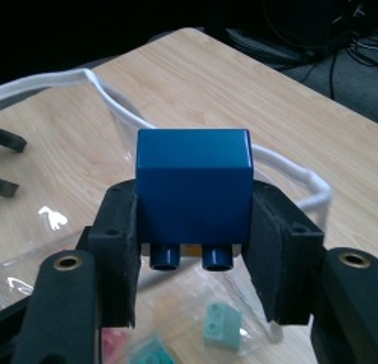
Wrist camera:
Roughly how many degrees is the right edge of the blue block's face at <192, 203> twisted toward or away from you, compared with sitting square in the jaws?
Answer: toward by 2 deg
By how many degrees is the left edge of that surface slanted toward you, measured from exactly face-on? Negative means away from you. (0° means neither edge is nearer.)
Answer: 3
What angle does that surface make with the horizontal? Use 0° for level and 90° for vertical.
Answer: 50 deg
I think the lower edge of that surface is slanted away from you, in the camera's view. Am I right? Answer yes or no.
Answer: yes
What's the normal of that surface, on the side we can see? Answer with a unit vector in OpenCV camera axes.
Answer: [0.05, 0.20, -0.98]
